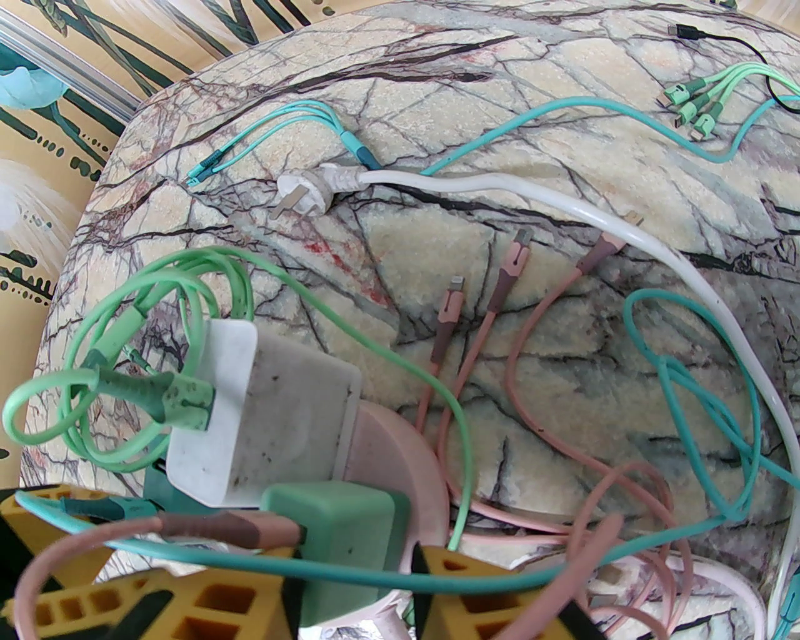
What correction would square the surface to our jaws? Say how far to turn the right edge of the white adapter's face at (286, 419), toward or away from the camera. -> Turn it toward the camera by 49°
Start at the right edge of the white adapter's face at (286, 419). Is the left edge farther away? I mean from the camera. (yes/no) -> No
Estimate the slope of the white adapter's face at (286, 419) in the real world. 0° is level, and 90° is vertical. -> 79°
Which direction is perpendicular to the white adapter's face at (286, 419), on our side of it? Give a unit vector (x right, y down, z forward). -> [0.81, -0.01, -0.58]
